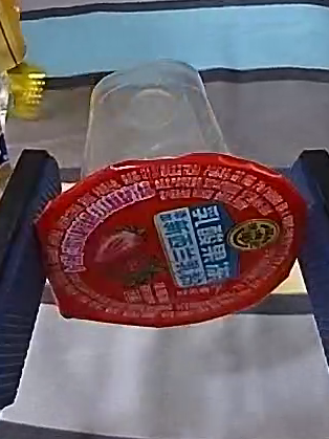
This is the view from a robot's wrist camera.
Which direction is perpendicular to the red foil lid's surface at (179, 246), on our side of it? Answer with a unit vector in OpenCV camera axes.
[0.10, 0.64, -0.76]
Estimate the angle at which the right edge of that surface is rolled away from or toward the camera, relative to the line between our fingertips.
6 degrees away from the camera
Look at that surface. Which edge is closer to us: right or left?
The left edge
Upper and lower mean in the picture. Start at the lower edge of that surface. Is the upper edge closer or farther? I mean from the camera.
Closer
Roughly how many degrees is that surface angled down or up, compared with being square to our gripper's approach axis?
7 degrees down
